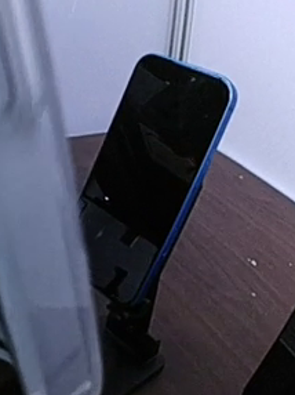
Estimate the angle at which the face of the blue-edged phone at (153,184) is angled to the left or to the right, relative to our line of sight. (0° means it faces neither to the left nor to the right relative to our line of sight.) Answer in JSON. {"direction": "left", "degrees": 32}
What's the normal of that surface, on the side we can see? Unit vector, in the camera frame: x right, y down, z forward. [-0.53, -0.10, -0.84]
